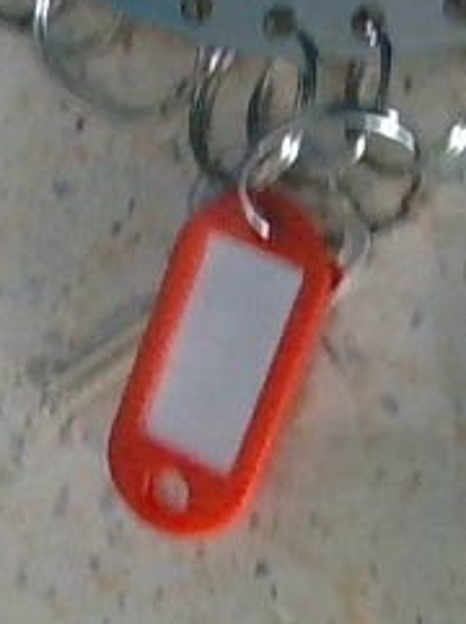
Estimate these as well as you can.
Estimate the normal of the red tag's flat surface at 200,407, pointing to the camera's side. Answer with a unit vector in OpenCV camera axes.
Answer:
(-0.40, 0.05, -0.92)
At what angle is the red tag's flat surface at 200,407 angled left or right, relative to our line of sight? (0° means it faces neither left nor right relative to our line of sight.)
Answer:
Left by 25 degrees.
